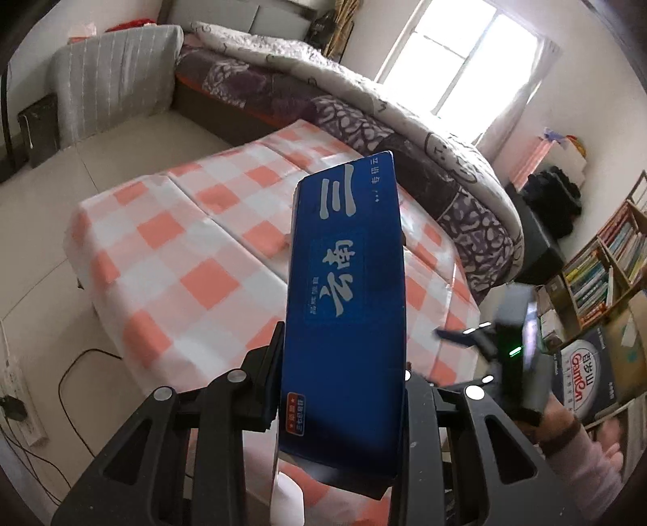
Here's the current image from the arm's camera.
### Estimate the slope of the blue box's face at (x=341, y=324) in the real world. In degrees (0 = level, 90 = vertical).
49°

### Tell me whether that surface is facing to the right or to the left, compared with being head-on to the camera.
To the left

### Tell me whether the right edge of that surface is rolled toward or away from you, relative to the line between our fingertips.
Toward me

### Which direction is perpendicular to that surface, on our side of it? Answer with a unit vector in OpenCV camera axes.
x=-0.39, y=-0.30, z=-0.87

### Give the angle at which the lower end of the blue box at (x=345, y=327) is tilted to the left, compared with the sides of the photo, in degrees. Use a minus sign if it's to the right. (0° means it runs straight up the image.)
0

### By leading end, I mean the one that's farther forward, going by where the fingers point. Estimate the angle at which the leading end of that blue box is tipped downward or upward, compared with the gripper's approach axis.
Upward by 57°

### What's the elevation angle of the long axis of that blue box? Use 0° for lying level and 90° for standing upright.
19°

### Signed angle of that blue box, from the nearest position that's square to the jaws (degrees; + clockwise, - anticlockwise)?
1

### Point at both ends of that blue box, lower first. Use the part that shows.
(x=339, y=498) and (x=341, y=152)

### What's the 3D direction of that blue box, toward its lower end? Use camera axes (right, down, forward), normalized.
x=-0.01, y=0.95, z=-0.32

